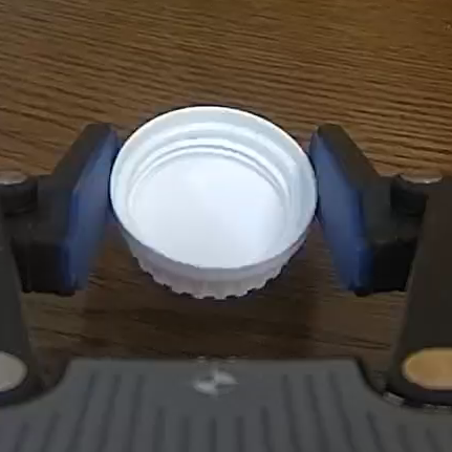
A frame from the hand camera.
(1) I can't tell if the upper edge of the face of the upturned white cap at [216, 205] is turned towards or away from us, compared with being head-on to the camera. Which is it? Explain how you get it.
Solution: Normal (right, down, forward): x=0.08, y=-0.43, z=-0.90
Result: Away
